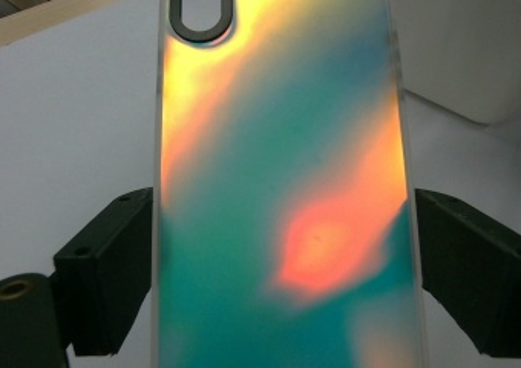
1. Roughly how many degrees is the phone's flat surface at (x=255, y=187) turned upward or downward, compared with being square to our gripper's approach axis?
Upward by 28 degrees.
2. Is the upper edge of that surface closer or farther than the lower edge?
Farther.
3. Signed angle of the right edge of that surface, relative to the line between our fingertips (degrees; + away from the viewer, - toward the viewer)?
2
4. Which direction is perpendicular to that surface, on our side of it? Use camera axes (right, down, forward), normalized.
[0.05, -0.18, -0.98]
